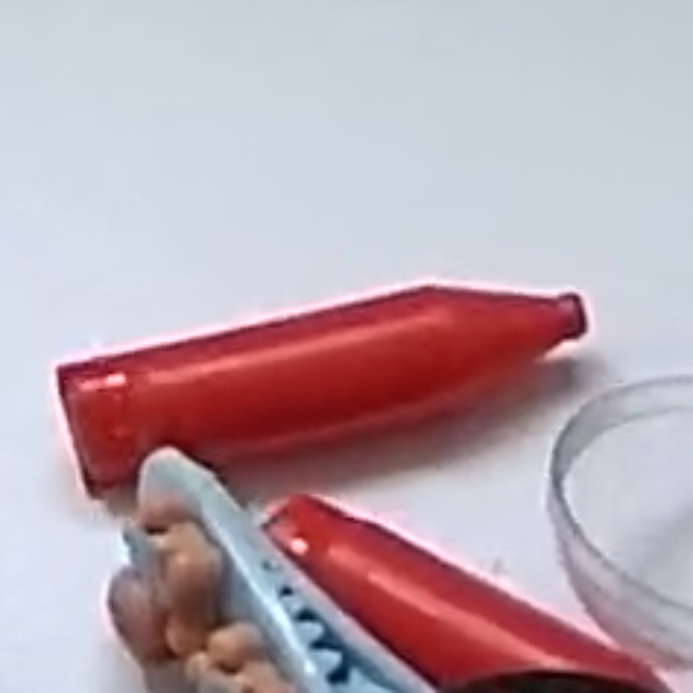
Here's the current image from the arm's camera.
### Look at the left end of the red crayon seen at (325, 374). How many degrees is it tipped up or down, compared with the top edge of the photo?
12° down

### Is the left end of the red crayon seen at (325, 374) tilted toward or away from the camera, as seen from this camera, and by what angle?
2° toward the camera

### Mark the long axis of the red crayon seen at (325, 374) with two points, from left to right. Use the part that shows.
(64, 427) and (585, 314)

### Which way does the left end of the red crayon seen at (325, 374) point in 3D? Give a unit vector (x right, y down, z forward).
(-0.97, 0.22, -0.05)

